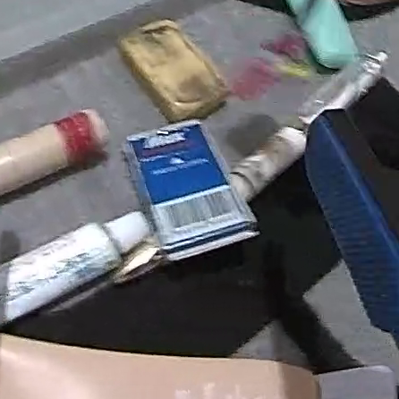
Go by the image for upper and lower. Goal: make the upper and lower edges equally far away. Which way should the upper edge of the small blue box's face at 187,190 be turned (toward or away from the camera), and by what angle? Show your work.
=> Normal (right, down, forward): x=-0.05, y=-0.60, z=-0.80
Result: Turn it toward the camera by 38 deg
